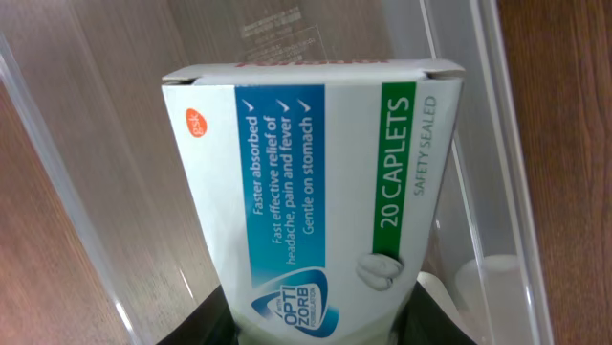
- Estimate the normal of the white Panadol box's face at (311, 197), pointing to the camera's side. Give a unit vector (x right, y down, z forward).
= x=-0.05, y=0.38, z=-0.92
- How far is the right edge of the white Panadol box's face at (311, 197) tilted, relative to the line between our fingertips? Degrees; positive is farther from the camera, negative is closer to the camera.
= -3
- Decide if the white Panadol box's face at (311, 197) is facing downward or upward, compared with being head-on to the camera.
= Downward
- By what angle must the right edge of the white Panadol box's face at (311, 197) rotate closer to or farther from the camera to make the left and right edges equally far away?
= Turn it 2° farther from the camera
